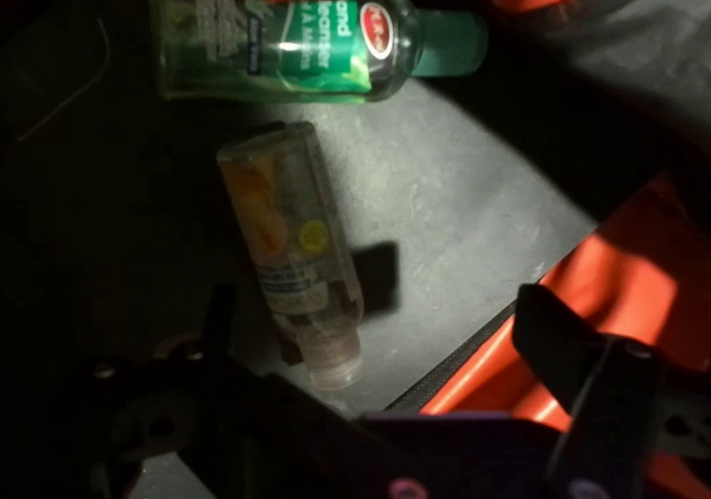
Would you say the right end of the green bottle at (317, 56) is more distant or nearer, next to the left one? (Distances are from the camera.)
More distant
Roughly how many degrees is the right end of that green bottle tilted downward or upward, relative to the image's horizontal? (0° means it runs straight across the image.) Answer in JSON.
{"direction": "up", "degrees": 3}
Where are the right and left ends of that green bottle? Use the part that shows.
(486, 47) and (156, 65)
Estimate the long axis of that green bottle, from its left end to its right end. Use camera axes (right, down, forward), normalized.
[0.90, -0.15, 0.40]
